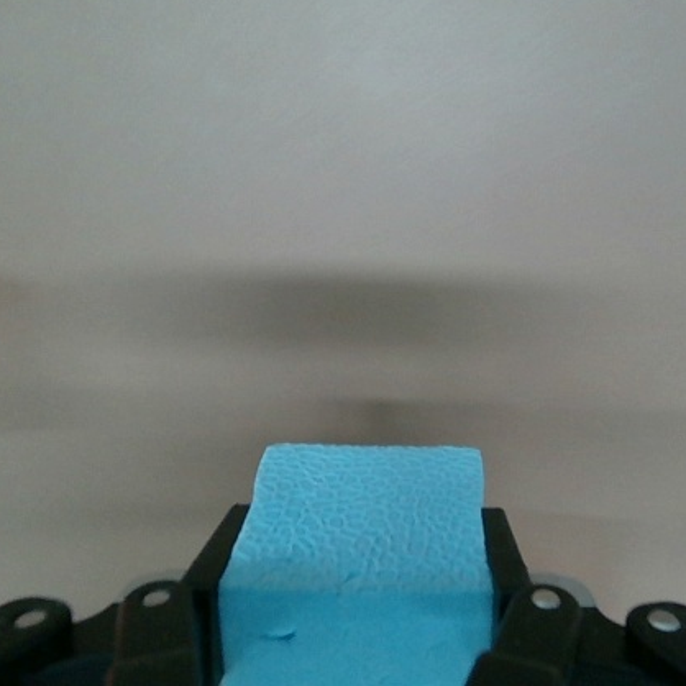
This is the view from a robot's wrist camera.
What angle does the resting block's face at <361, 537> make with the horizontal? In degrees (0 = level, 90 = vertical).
81°.

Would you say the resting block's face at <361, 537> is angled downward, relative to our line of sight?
No.

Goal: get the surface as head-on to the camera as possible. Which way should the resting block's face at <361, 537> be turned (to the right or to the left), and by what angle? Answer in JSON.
{"turn": "right", "degrees": 1}

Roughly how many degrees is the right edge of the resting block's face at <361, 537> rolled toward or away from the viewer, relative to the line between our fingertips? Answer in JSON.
{"direction": "away", "degrees": 3}

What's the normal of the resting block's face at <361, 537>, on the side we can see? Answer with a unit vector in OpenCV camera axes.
(-0.01, -0.91, -0.42)

